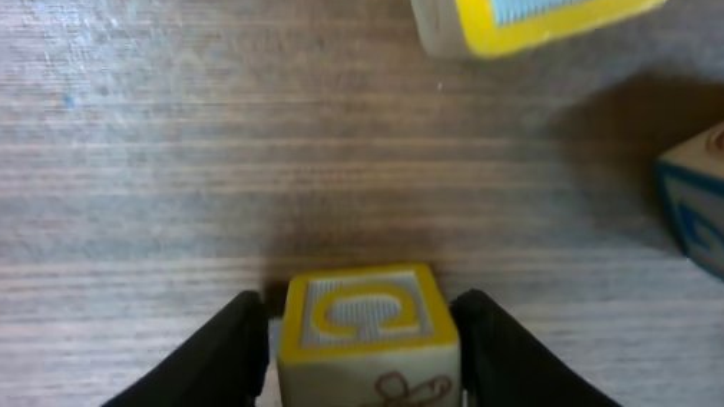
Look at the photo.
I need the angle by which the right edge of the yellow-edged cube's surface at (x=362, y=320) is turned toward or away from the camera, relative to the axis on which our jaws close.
3° toward the camera.
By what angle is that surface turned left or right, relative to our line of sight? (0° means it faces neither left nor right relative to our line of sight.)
5° left.
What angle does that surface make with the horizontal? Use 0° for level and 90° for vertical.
86°.
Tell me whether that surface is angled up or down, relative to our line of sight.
Up.
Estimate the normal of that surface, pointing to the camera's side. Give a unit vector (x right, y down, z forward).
[-0.05, -0.92, -0.39]
